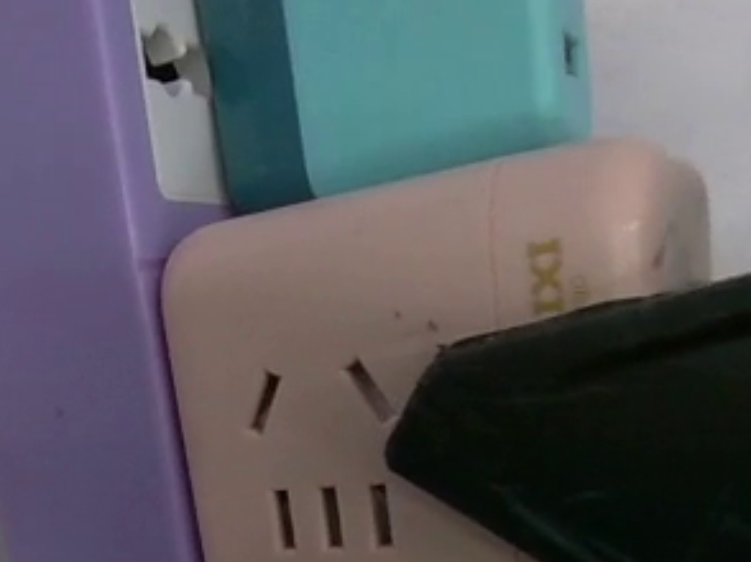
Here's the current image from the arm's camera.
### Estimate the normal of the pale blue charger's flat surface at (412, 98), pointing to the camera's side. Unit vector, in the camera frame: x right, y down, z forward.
x=-0.27, y=-0.03, z=-0.96

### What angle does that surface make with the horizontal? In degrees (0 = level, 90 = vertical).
52 degrees

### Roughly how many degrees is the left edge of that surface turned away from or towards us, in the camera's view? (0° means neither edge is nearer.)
14 degrees away from us

